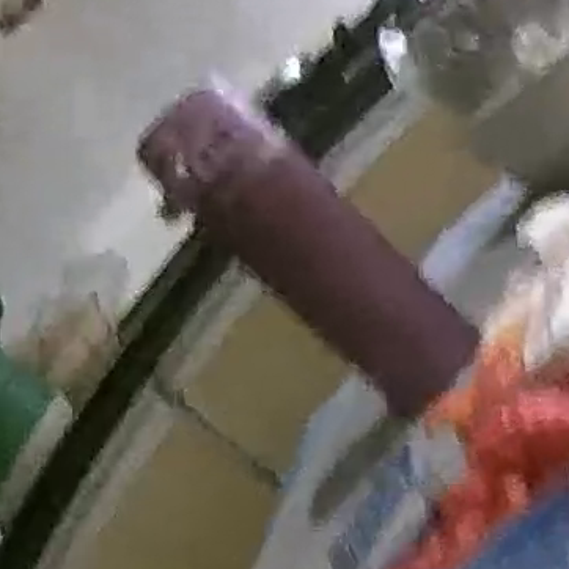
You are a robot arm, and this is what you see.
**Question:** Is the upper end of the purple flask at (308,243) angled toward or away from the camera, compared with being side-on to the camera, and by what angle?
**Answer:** Toward by 6°.

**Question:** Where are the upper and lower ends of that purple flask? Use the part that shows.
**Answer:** (174,100) and (450,385)

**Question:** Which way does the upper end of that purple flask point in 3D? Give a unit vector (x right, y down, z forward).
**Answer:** x=-0.73, y=-0.67, z=-0.10

